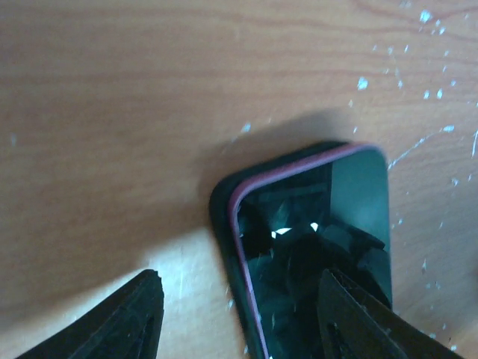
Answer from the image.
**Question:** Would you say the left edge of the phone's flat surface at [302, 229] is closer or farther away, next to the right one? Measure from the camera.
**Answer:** Closer

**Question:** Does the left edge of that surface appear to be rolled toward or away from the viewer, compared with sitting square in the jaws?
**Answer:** Toward

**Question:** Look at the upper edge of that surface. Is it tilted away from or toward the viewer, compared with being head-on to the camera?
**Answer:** Toward

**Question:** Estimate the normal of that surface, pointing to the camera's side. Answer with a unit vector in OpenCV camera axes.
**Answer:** x=0.39, y=0.10, z=-0.91

